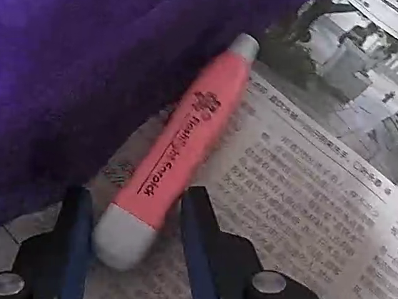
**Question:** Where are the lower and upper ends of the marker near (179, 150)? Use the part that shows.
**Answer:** (103, 263) and (250, 36)

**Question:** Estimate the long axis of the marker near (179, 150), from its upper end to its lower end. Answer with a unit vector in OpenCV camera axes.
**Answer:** x=-0.49, y=0.79, z=-0.38

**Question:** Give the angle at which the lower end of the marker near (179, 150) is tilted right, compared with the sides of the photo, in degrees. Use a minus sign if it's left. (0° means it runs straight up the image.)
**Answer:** -33

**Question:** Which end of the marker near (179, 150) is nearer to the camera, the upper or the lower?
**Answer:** Lower.

